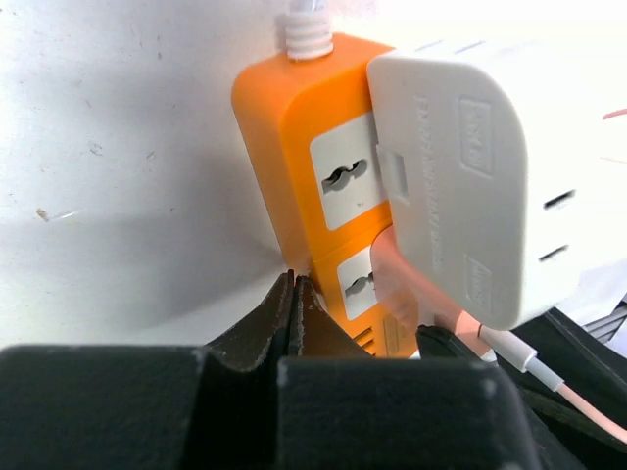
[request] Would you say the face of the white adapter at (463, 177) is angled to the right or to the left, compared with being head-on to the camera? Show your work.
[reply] Normal (right, down, forward): [-0.85, 0.45, -0.27]
Result: left
